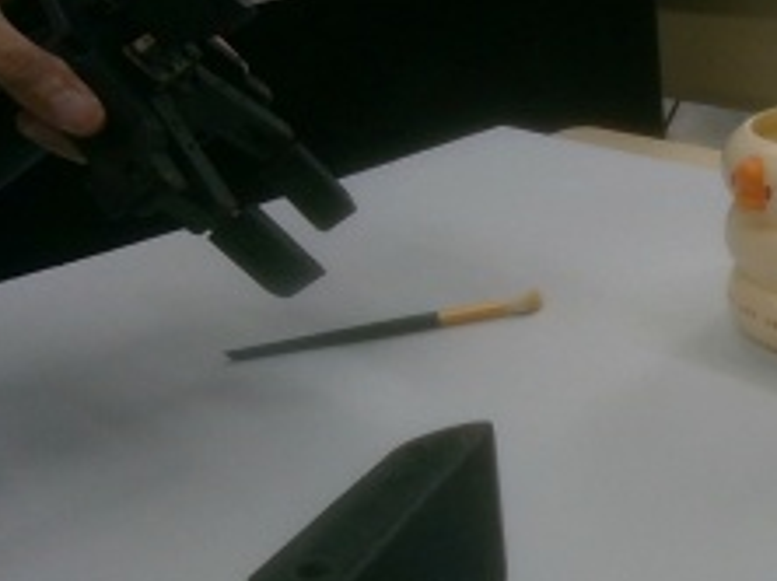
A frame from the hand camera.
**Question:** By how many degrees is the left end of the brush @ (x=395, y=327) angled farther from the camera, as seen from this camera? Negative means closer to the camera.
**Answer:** 13

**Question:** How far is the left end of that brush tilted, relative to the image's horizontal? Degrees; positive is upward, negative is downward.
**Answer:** -10

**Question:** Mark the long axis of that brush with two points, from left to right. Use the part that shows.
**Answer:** (x=228, y=357) and (x=541, y=301)

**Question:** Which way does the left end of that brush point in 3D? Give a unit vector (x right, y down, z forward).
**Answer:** (-0.96, 0.20, 0.21)

